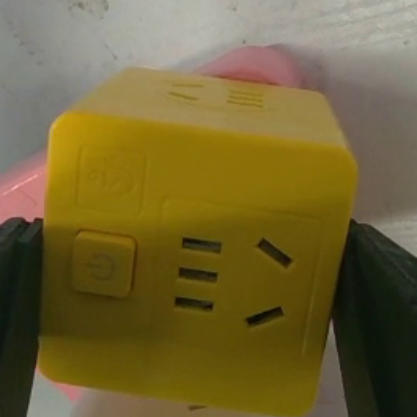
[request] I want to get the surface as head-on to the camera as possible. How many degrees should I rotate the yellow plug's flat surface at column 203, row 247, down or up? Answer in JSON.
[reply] {"turn": "up", "degrees": 20}
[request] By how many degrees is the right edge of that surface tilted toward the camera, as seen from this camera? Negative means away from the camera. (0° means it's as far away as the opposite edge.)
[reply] 7
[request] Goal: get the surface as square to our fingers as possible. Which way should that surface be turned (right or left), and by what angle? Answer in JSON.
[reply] {"turn": "right", "degrees": 9}
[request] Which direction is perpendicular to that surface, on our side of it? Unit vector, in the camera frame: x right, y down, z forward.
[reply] (-0.11, 0.29, -0.95)
